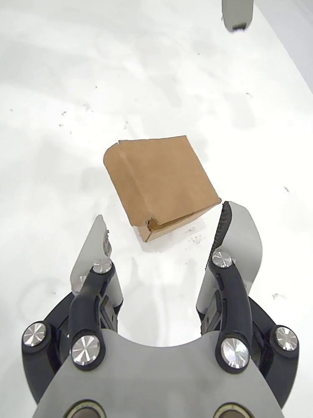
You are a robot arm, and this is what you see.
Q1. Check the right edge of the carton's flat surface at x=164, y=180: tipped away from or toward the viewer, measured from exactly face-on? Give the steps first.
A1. Normal (right, down, forward): (0.36, -0.37, -0.86)
Result: away

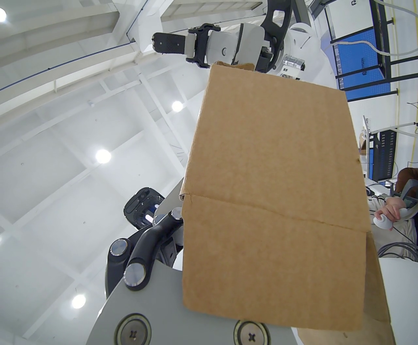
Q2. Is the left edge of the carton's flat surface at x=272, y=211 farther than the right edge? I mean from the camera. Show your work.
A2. Normal (right, down, forward): (0.07, -0.29, -0.95)
Result: no

